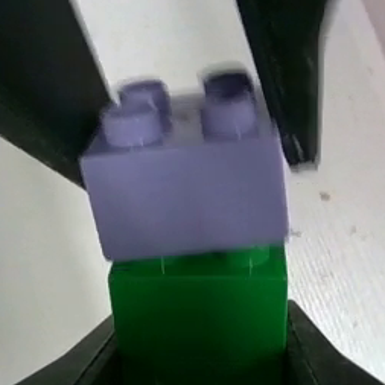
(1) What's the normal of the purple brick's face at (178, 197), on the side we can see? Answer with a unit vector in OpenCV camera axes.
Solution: x=-0.02, y=0.39, z=-0.92
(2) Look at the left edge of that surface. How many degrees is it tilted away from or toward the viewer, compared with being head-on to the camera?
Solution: 3° away
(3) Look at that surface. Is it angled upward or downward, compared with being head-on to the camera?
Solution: down
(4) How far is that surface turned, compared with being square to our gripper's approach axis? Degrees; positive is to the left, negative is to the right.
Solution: -2
